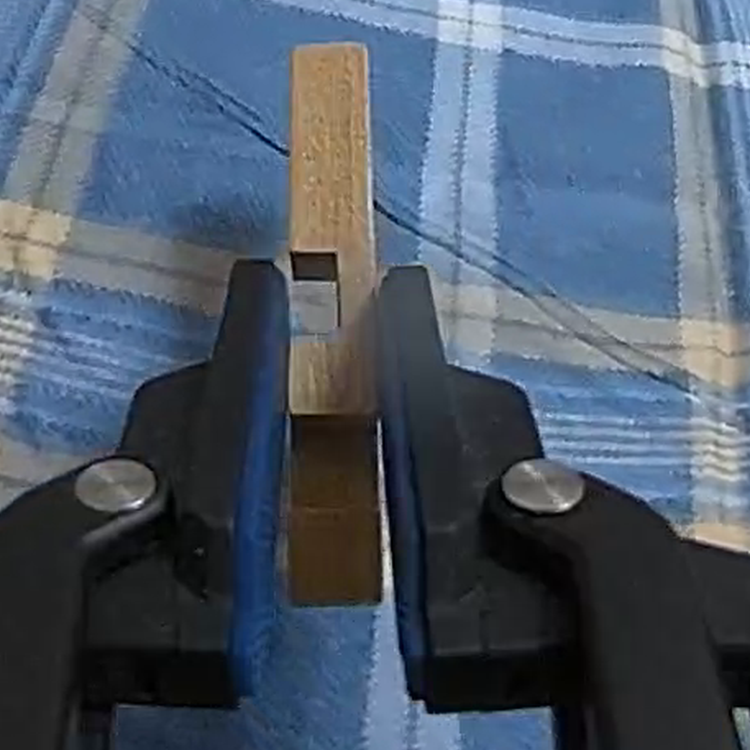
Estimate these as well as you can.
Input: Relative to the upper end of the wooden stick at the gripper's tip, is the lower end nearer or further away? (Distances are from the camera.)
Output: nearer
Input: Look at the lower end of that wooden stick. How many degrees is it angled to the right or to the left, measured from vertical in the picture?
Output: to the right by 1°
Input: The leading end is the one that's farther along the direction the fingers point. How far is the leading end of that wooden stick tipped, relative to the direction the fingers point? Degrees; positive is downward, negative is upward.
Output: -43
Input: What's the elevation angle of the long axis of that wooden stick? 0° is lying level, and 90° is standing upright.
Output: 10°
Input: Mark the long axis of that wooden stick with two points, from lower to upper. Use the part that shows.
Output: (340, 604) and (327, 45)
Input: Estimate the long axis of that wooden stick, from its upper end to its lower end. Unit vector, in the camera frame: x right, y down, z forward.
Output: [0.04, 0.98, -0.22]
